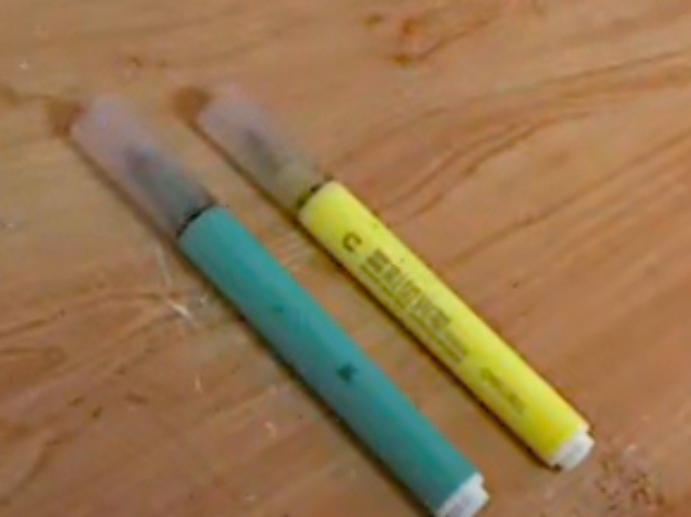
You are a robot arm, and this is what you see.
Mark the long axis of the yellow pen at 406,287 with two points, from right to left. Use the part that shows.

584,459 and 208,96

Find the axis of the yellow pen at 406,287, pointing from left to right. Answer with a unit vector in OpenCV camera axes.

x=0.68, y=0.67, z=-0.28

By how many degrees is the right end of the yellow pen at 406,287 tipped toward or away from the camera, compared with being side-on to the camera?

toward the camera by 15°

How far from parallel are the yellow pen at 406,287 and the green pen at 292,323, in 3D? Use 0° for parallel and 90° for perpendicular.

4°

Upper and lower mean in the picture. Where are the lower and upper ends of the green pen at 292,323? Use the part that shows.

474,516 and 88,106

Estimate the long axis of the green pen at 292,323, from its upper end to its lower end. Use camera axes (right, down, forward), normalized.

x=0.64, y=0.69, z=-0.34

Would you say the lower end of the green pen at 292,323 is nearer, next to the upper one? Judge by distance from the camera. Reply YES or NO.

YES

